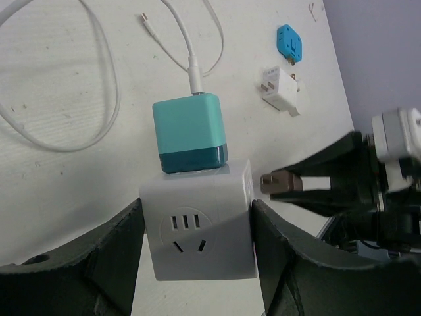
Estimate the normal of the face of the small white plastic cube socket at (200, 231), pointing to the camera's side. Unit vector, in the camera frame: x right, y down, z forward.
x=-0.16, y=0.10, z=-0.98
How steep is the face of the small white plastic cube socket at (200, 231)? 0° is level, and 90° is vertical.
53°.
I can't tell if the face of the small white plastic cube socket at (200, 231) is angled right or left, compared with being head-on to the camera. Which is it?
Left.
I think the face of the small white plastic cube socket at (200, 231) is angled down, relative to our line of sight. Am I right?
Yes.
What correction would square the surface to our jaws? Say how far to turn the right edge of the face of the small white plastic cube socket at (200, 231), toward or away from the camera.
Turn it 9° away from the camera.
